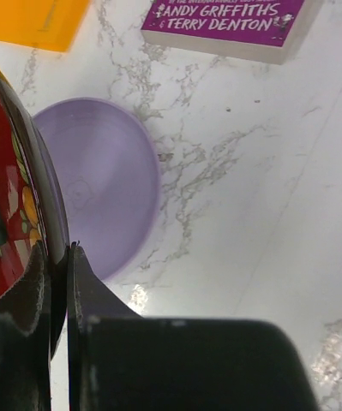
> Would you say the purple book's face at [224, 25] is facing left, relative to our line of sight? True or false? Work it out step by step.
Normal (right, down, forward): [-0.28, -0.16, -0.95]
Result: true
